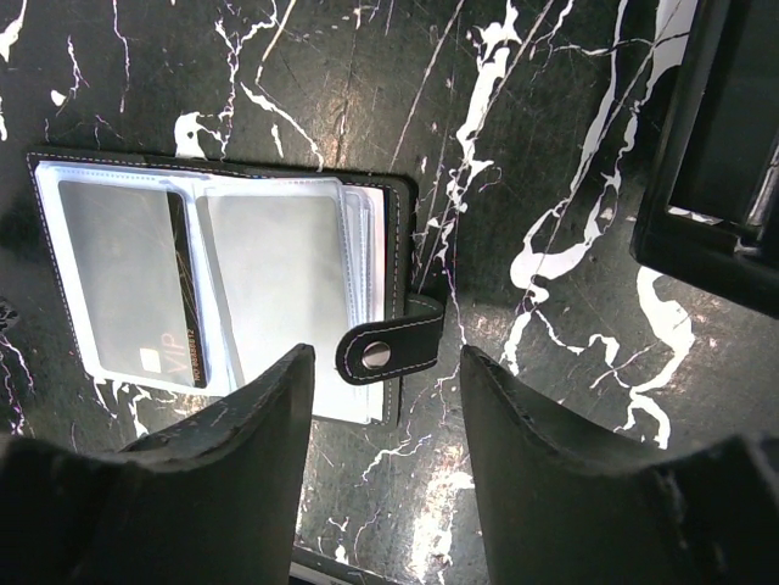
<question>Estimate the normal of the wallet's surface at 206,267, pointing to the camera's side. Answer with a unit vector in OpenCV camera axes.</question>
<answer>[-0.25, 0.38, -0.89]</answer>
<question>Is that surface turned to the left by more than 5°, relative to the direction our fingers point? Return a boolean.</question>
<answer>True</answer>
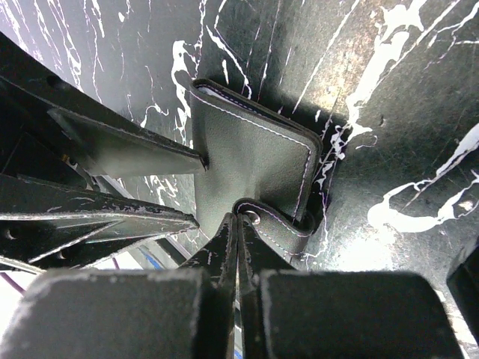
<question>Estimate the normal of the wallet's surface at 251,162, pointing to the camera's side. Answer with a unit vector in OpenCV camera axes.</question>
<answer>[-0.67, 0.44, -0.60]</answer>
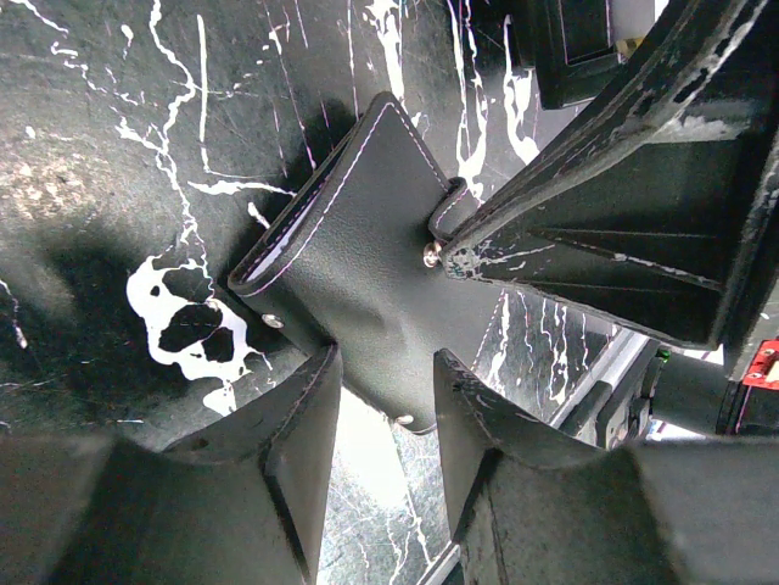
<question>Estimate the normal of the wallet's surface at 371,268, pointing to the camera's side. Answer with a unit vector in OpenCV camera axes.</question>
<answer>[0.70, 0.20, -0.69]</answer>
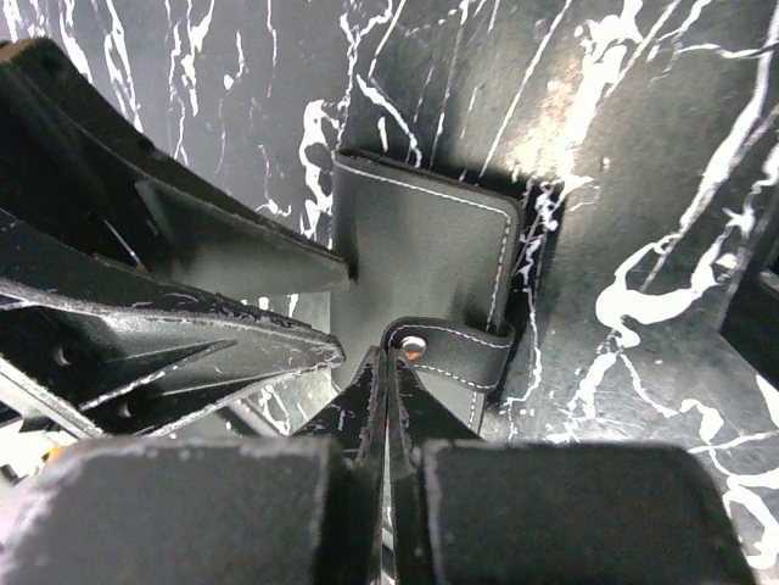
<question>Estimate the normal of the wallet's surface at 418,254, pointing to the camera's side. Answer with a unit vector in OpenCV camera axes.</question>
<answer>[-0.61, 0.37, -0.70]</answer>
